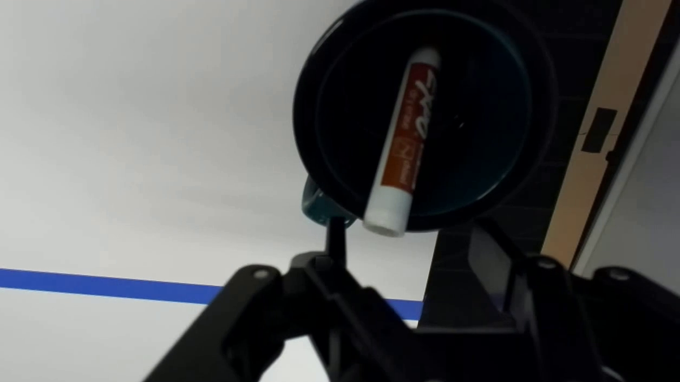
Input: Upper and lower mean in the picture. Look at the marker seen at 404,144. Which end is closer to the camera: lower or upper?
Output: lower
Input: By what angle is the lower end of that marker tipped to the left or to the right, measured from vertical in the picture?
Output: 15° left
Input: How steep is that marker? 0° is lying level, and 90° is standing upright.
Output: 44°
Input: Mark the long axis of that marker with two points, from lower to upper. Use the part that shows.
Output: 380,234 and 429,46
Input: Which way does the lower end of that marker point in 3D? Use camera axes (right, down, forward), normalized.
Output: [-0.27, 0.92, -0.26]
